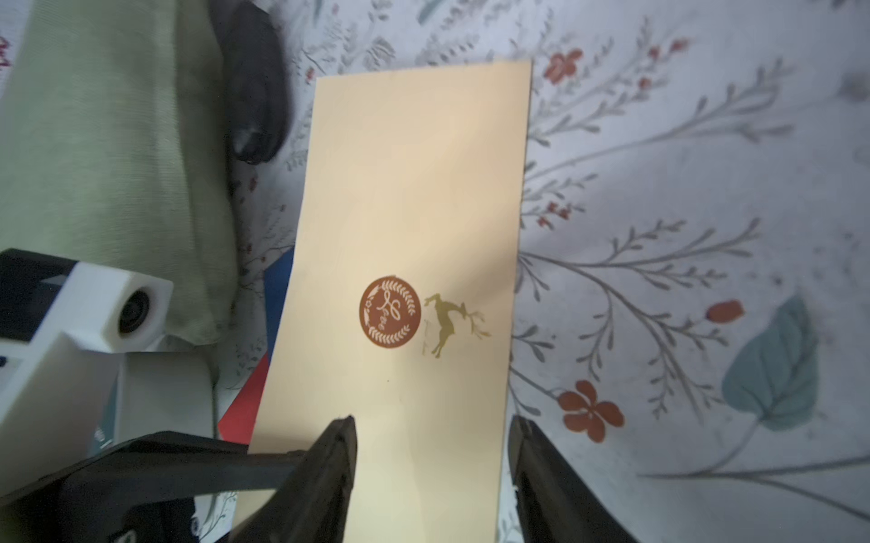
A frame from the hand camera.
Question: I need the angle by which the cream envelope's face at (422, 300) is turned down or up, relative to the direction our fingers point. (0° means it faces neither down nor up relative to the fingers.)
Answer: 34° up

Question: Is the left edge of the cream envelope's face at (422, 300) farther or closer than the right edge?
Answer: farther

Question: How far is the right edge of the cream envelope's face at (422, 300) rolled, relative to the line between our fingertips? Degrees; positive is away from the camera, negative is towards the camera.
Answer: -17

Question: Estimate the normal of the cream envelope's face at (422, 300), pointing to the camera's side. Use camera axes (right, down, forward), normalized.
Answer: [-0.28, -0.12, -0.95]

